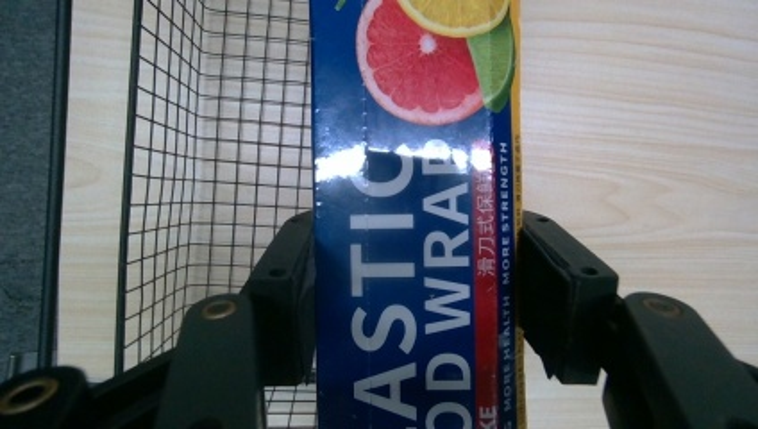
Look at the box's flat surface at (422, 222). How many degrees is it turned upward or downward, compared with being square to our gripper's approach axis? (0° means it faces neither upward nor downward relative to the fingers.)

up by 19 degrees

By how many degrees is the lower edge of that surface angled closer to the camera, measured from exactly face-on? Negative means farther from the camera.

0

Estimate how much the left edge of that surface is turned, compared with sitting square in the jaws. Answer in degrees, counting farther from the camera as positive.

1

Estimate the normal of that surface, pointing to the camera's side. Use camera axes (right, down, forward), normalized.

(-0.01, -0.02, -1.00)

